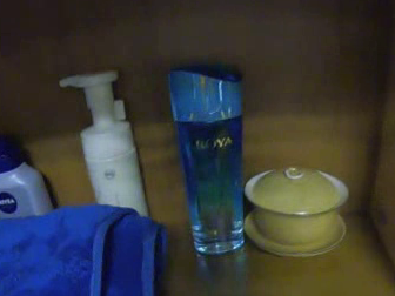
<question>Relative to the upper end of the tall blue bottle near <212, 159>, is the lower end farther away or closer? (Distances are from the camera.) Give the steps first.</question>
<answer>Ends: lower <222, 252>; upper <204, 66>
Axis, upper to lower (right, down, forward): (0.10, 0.90, 0.43)
Result: Farther away.</answer>
